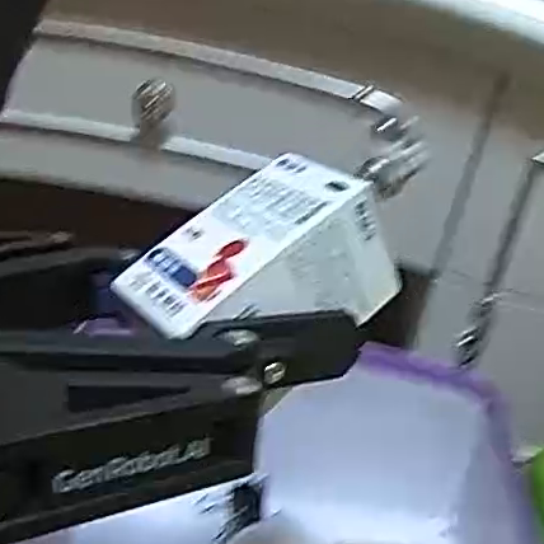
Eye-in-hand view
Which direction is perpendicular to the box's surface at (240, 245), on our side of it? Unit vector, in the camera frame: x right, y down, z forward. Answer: x=-0.32, y=-0.76, z=-0.57
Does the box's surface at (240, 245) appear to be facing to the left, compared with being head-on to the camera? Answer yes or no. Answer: Yes.
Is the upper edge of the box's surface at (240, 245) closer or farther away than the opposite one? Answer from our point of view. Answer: Farther away.
